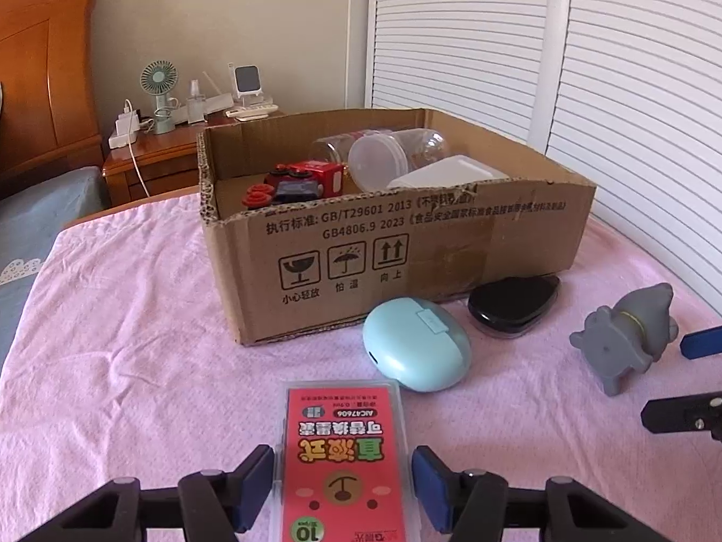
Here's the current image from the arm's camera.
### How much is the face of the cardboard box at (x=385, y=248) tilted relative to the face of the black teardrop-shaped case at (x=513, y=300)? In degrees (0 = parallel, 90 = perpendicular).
89 degrees.

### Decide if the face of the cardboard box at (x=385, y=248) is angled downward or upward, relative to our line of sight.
Downward.

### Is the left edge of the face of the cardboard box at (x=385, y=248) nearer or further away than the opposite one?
Nearer.

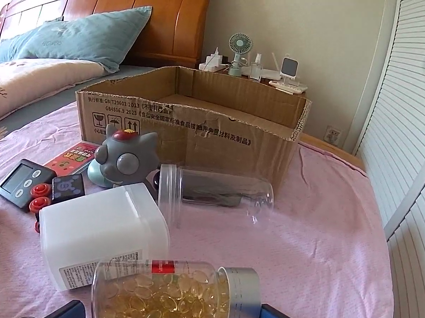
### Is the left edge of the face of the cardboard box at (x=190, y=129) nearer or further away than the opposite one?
Further away.

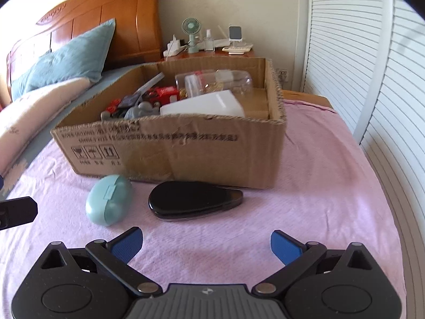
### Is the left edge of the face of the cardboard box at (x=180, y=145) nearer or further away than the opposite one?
Further away.

